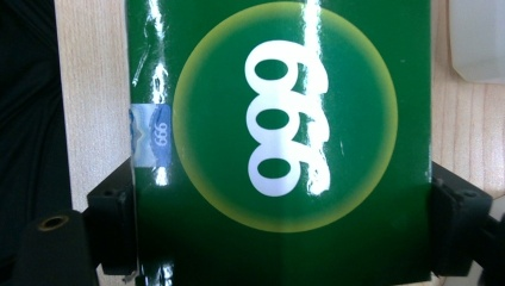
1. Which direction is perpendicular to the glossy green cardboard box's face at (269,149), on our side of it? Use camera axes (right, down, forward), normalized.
[0.02, 0.08, -1.00]
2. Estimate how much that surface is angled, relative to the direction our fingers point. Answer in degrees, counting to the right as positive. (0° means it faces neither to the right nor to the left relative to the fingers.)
1
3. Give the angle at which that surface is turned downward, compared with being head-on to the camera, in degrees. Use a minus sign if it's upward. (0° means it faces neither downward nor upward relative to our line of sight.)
6
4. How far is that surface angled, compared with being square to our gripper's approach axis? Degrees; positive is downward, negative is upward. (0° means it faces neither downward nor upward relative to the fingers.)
-13
